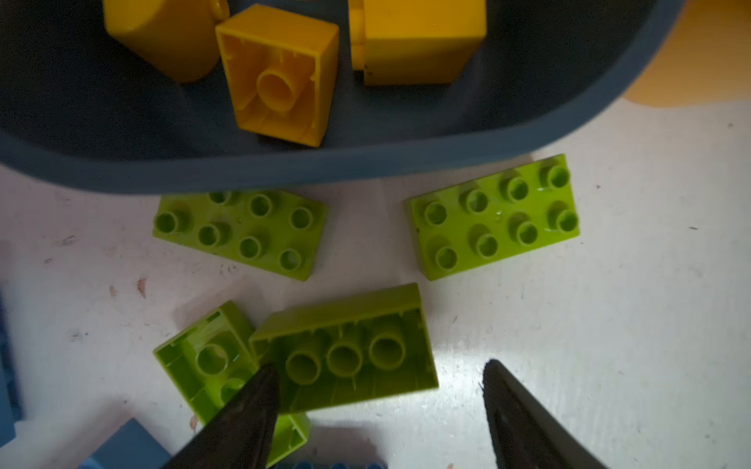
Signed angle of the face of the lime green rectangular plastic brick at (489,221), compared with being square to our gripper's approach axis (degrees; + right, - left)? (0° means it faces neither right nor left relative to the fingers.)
3
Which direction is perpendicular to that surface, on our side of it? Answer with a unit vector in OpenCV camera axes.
[0.06, 0.07, -1.00]
